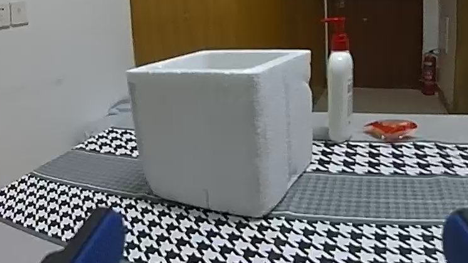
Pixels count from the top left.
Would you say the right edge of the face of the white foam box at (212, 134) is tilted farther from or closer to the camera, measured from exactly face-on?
Closer to the camera
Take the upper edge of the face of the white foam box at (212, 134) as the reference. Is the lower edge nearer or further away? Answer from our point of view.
Further away
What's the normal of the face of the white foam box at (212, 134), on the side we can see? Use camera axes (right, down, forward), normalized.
x=-0.46, y=0.31, z=-0.83
